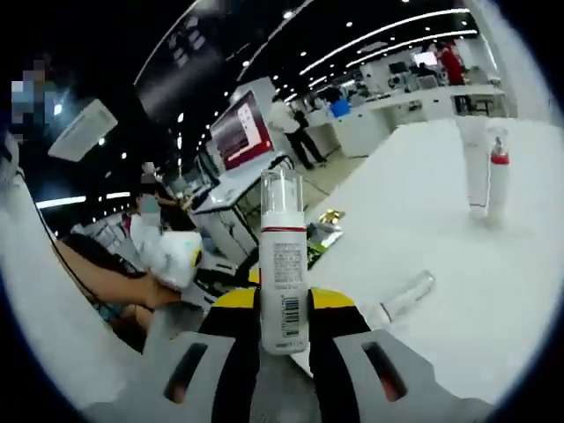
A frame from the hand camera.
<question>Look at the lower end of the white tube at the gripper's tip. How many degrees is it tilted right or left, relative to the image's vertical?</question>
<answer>right by 1 degree</answer>
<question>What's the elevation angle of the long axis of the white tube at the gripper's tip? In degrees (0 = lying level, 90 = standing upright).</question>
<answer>44 degrees</answer>
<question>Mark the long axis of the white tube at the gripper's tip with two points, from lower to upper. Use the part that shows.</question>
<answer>x=284, y=354 and x=282, y=169</answer>
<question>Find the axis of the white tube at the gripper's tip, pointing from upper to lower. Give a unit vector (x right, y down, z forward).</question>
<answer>x=0.01, y=0.98, z=-0.21</answer>
